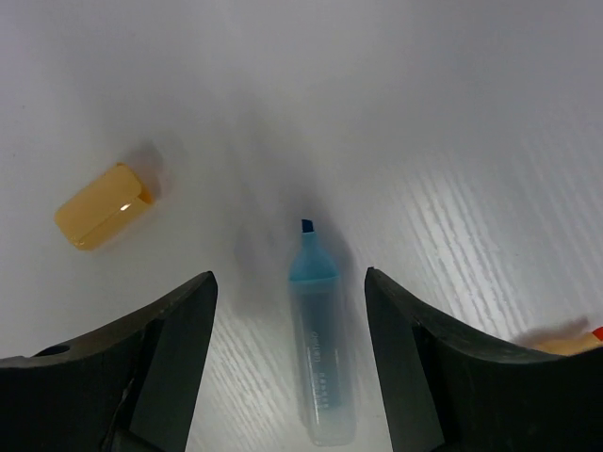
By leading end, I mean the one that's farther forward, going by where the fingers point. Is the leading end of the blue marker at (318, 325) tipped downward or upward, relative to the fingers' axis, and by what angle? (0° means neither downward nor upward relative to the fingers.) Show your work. Ends: upper (308, 219); lower (329, 446)
Axis, lower to upper (right, down, forward): x=-0.09, y=-0.99, z=-0.11
Fingers: x=0.00, y=-0.76, z=0.65
Result: 47° up
